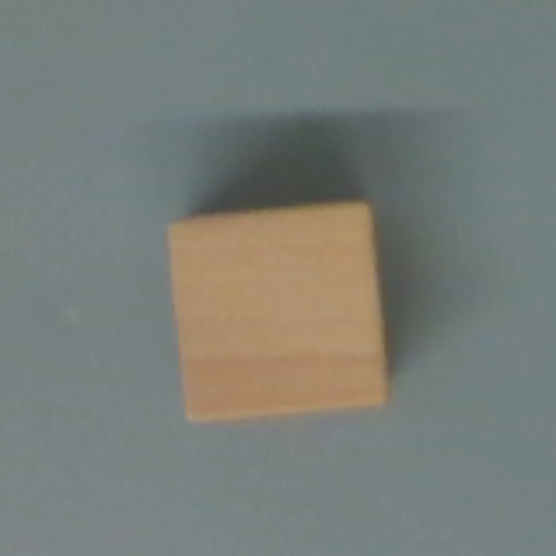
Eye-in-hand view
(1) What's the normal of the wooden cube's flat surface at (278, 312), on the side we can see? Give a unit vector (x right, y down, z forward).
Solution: (-0.06, 0.03, -1.00)
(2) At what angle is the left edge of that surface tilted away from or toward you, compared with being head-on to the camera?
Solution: 4° away
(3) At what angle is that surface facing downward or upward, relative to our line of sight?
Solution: 3° down
